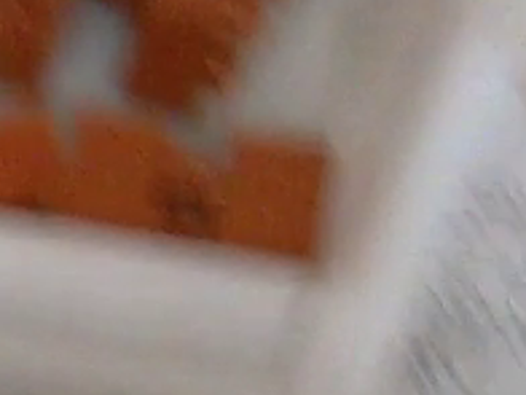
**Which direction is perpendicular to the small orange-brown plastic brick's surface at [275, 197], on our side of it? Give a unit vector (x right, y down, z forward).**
[0.24, -0.55, -0.80]

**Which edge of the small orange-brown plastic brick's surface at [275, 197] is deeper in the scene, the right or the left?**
the right edge

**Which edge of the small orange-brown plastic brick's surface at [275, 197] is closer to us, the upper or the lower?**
the lower edge

